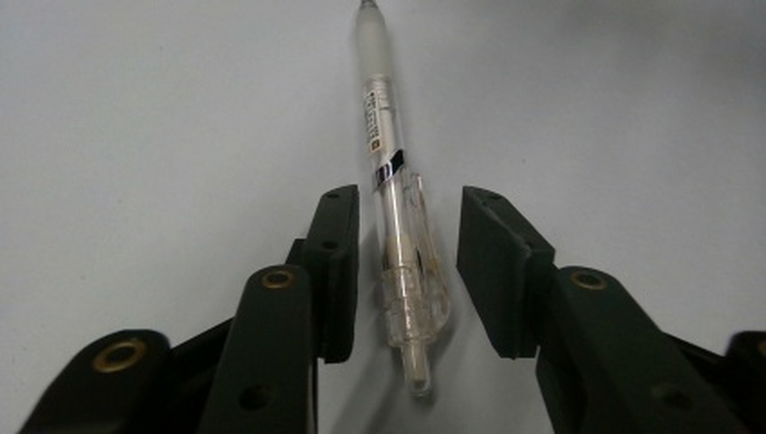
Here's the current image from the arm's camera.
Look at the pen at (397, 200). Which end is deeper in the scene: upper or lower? the upper end
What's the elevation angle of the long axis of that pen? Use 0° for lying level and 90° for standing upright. 4 degrees
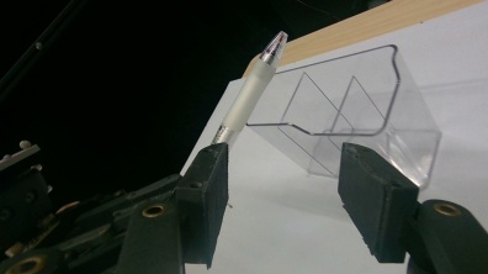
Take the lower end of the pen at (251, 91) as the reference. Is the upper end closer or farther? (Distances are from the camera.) closer
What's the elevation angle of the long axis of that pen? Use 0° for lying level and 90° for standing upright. 13 degrees
